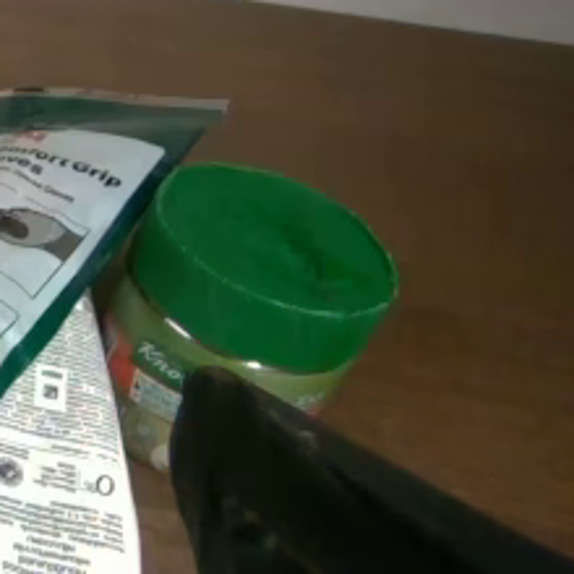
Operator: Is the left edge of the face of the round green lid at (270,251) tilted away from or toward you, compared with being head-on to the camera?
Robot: toward
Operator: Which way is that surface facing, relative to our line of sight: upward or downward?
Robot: up
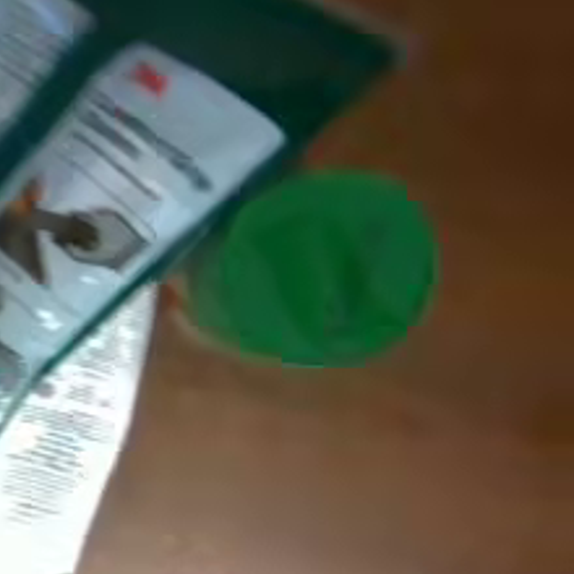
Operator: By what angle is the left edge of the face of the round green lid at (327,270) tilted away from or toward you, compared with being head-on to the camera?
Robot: 24 deg toward
